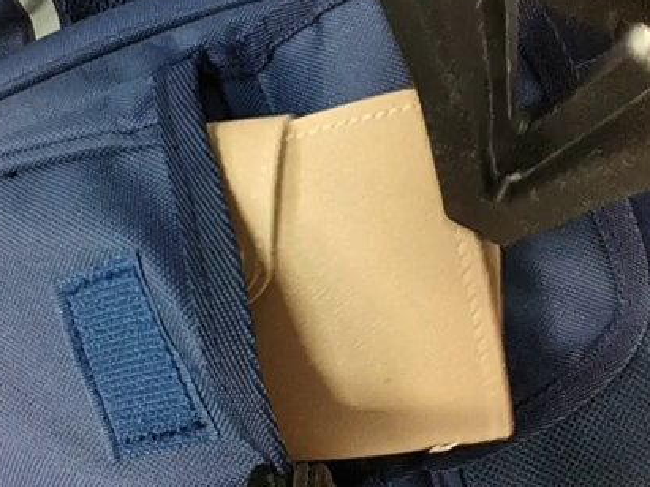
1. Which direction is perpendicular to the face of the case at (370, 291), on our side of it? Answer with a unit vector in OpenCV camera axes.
[-0.11, 0.05, -0.99]
